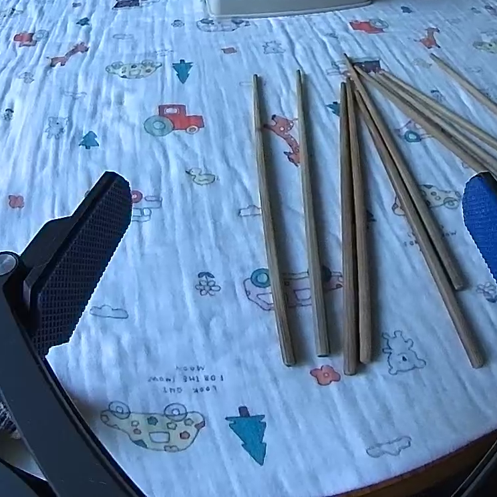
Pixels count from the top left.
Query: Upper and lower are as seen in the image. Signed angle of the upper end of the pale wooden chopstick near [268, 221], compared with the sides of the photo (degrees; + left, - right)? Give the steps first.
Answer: Ends: upper [252, 74]; lower [288, 366]
Result: 7
